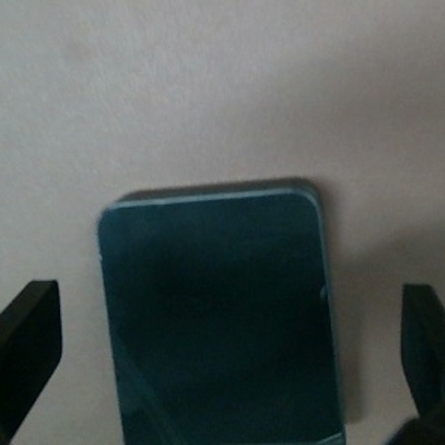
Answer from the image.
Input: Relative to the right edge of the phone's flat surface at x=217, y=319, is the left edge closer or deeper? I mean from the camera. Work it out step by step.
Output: Normal (right, down, forward): x=-0.21, y=0.24, z=-0.95
Result: deeper
